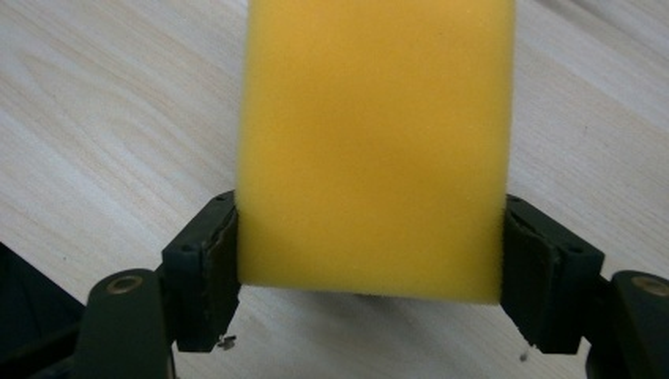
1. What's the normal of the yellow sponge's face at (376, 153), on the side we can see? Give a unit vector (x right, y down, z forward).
[-0.05, 0.03, -1.00]
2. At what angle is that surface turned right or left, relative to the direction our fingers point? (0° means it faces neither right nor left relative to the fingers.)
3° left
